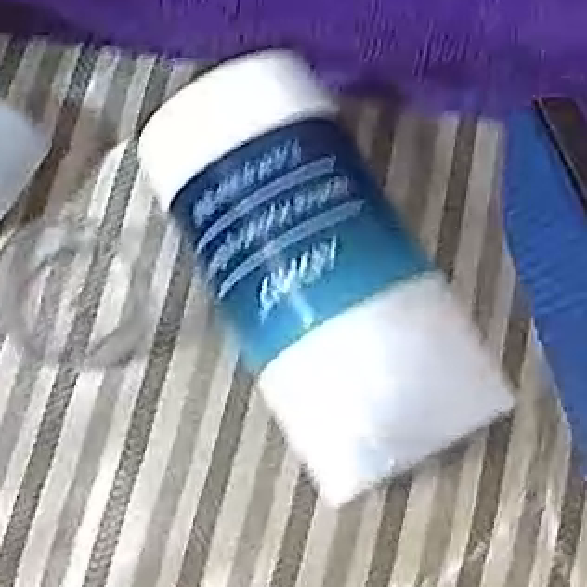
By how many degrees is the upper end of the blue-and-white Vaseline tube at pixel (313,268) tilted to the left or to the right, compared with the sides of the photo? 28° to the left.
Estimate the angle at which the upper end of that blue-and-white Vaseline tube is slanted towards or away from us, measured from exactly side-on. 14° away from us.
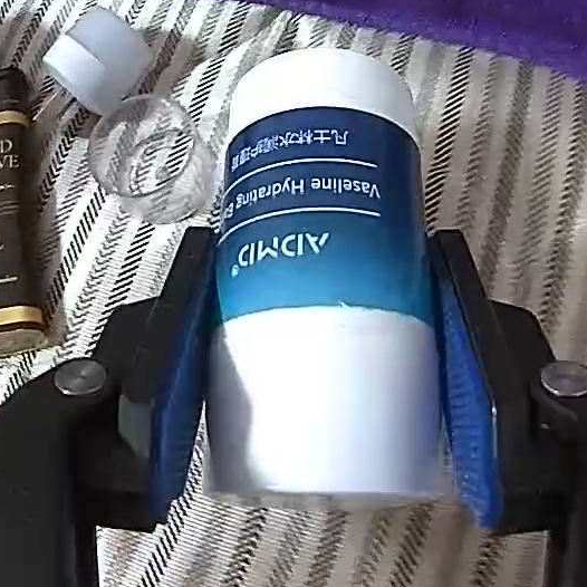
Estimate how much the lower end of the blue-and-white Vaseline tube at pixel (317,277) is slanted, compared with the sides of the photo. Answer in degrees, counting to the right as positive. -1
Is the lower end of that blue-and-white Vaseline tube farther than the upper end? No.
